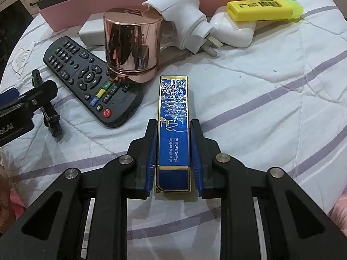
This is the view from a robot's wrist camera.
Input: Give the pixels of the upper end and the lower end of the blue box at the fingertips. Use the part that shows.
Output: <172, 76> and <174, 192>
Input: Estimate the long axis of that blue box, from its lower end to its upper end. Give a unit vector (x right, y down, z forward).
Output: (-0.02, -0.96, 0.29)
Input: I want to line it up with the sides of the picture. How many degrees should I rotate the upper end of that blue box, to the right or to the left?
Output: Turn it right by 1°.
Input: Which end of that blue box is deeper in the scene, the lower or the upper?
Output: Upper.
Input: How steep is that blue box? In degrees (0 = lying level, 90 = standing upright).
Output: 0°.
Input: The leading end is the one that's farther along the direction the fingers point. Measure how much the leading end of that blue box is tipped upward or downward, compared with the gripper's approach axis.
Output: Up by 42°.
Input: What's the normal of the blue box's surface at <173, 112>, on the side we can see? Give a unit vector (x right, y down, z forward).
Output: (-0.02, -0.32, -0.95)
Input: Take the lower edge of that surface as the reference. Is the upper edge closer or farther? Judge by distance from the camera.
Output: Farther.
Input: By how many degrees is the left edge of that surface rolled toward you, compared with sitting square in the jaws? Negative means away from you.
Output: -2
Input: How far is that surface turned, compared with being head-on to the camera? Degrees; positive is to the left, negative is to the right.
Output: 1
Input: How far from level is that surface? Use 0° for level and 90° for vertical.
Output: 9°.
